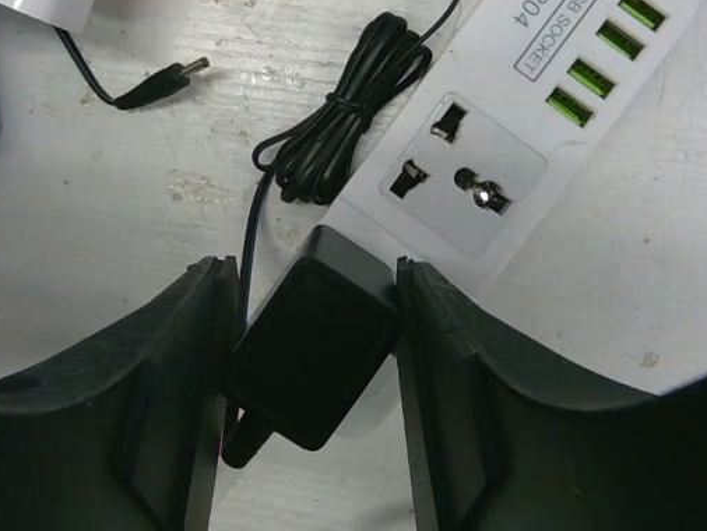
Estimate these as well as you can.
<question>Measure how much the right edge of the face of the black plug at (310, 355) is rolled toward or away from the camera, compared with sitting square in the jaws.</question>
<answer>2° toward the camera</answer>
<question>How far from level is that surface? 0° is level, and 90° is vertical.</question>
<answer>5°</answer>
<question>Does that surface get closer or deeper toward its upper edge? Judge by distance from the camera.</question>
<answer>Closer</answer>
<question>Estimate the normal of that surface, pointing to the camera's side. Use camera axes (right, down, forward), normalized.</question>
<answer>x=0.01, y=0.12, z=-0.99</answer>
